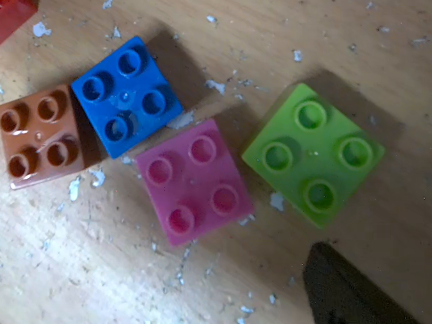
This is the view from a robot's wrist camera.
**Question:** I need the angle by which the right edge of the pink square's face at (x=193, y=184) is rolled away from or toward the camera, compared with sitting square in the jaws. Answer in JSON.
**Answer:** {"direction": "toward", "degrees": 10}

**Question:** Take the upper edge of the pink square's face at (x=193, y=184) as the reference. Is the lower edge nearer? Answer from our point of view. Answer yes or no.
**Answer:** No

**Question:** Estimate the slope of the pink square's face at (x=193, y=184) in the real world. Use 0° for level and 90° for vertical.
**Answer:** 3 deg

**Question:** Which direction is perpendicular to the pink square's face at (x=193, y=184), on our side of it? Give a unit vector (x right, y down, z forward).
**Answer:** (0.06, 0.10, -0.99)

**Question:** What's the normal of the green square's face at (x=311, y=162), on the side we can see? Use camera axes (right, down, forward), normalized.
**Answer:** (0.01, 0.08, -1.00)

